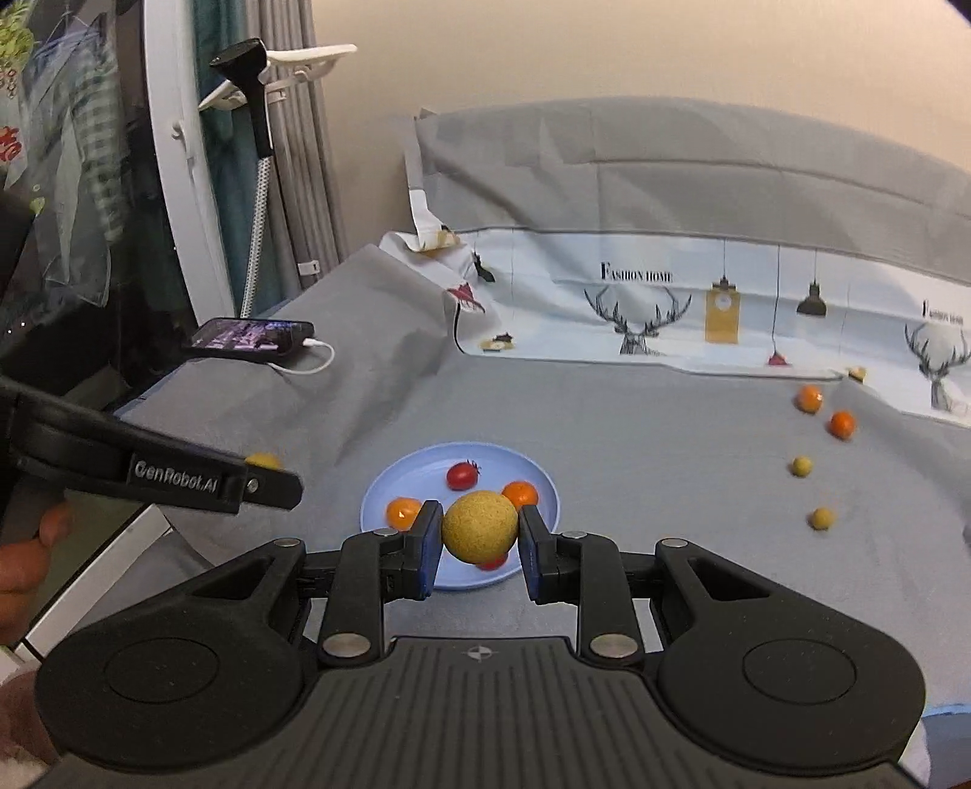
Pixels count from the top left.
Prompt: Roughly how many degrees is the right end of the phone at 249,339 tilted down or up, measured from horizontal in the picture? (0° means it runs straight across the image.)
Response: Down by 1 degree

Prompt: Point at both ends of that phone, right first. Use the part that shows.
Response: 314,340 and 184,339

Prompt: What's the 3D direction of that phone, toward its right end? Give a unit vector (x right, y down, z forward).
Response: [1.00, 0.06, 0.01]

